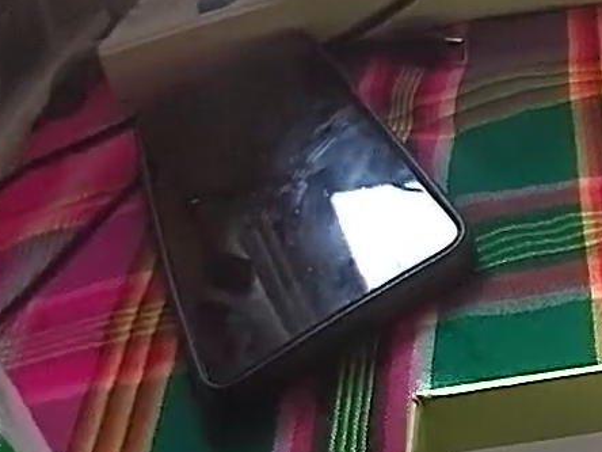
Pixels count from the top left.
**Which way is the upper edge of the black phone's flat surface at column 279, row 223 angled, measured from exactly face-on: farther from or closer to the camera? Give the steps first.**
Normal (right, down, forward): x=-0.37, y=-0.74, z=-0.56
Result: farther

